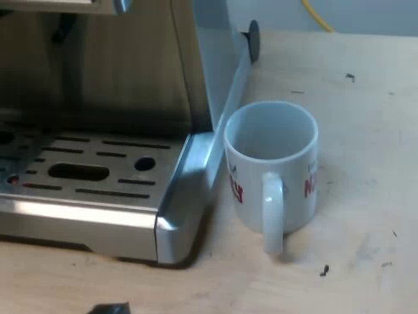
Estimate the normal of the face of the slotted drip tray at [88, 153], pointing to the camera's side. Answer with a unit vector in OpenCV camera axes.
[-0.12, -0.73, -0.67]

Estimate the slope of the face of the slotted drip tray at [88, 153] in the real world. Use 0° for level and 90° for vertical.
1°

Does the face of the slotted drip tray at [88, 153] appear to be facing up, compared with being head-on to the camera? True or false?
true

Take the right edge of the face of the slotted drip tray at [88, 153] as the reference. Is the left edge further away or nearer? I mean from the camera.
further away

